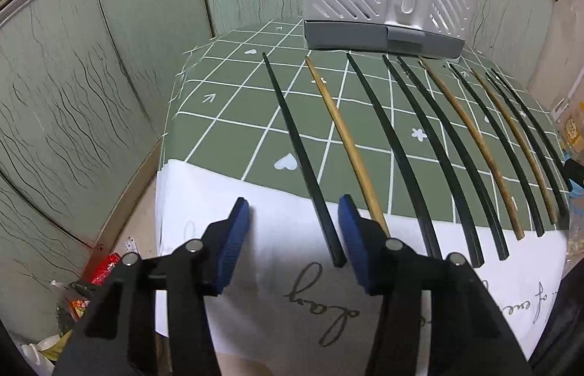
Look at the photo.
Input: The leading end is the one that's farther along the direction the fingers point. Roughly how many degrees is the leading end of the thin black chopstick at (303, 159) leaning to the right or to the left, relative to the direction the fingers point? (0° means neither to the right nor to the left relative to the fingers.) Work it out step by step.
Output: Ends: upper (263, 52); lower (342, 266)
Axis, lower to upper (right, down, forward): (-0.25, -0.83, 0.50)
Fingers: (-0.01, -0.43, 0.90)
Result: To the left by 17 deg
